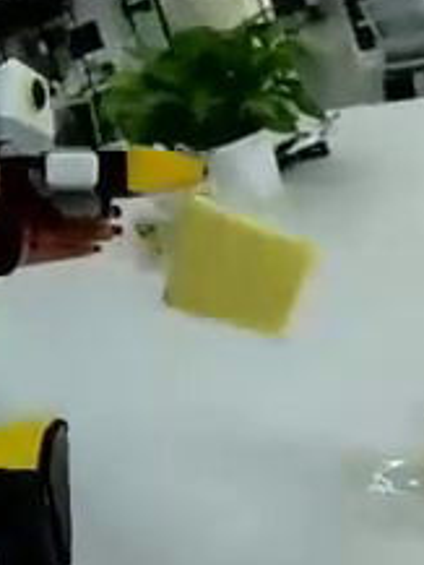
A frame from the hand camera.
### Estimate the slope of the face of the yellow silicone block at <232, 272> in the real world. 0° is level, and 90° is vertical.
82 degrees

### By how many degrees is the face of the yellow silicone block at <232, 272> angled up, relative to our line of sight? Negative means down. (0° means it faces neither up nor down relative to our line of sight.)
-18

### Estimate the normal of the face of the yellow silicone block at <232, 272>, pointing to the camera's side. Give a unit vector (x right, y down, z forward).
(-0.01, 0.32, -0.95)

